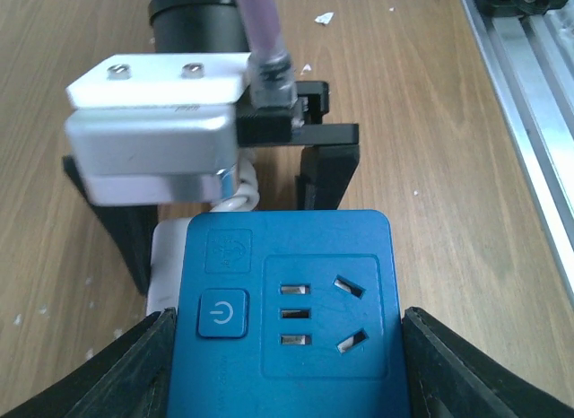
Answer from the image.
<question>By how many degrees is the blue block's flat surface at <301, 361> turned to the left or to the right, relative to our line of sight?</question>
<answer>left by 1 degree</answer>
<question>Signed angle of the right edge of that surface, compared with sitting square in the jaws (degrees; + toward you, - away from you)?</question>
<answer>3</answer>
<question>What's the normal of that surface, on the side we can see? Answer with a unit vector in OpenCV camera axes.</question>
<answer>[-0.05, -0.42, -0.91]</answer>
